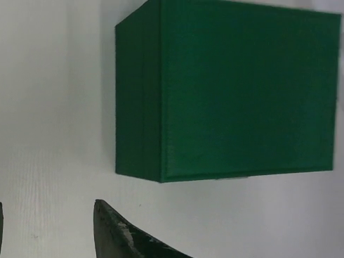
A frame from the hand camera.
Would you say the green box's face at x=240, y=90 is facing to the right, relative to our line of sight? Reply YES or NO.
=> YES
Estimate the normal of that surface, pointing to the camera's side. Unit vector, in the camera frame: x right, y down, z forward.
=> [0.62, -0.05, -0.79]
